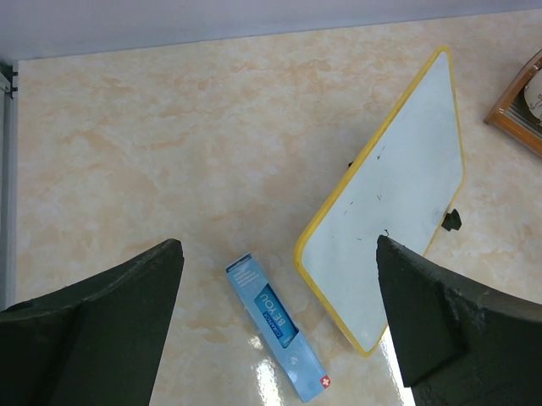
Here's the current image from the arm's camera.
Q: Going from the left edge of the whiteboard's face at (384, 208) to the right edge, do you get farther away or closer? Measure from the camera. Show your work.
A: Normal (right, down, forward): (0.67, 0.19, -0.71)
Result: Farther away
